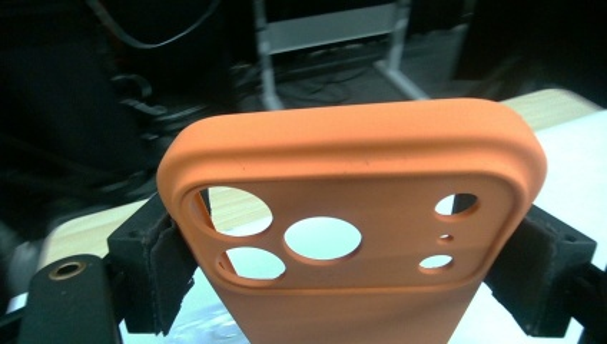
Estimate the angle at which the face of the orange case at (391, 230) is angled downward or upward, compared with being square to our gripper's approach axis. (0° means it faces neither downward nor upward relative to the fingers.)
23° downward
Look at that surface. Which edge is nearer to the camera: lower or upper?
the upper edge
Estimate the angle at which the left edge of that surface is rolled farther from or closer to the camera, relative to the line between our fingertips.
2° farther from the camera
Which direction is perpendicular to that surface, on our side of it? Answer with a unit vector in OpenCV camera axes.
(-0.04, 0.66, -0.75)
